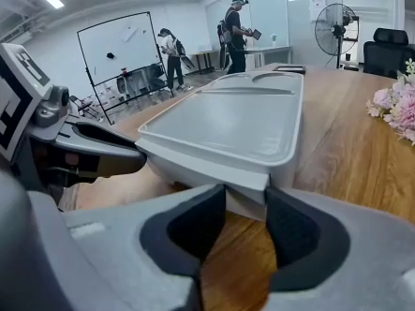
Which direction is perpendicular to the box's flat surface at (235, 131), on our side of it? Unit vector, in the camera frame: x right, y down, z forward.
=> (-0.29, -0.70, -0.66)
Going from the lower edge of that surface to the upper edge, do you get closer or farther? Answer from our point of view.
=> farther
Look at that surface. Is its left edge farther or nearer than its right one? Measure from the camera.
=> farther
